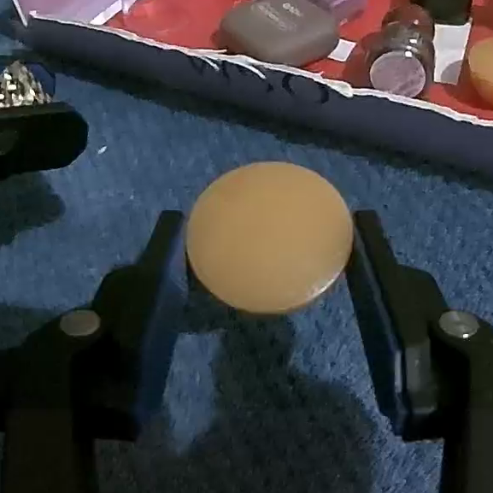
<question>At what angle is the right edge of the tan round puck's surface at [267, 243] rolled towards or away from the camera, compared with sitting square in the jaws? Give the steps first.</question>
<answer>Normal (right, down, forward): x=-0.10, y=-0.32, z=-0.94
Line between the fingertips: x=1.00, y=0.01, z=-0.03
Result: 4° towards the camera</answer>
